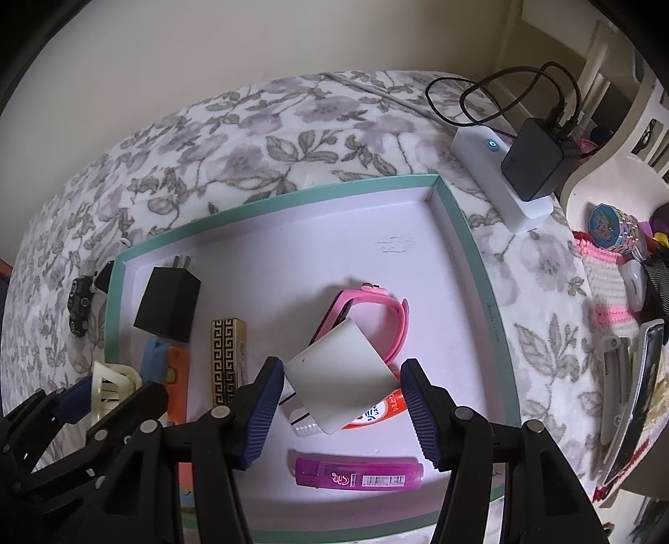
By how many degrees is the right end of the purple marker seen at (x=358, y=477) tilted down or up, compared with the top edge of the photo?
1° down.

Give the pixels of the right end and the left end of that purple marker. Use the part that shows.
(x=423, y=474) and (x=294, y=472)

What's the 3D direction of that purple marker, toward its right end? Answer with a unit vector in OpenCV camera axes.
(1.00, 0.02, -0.08)

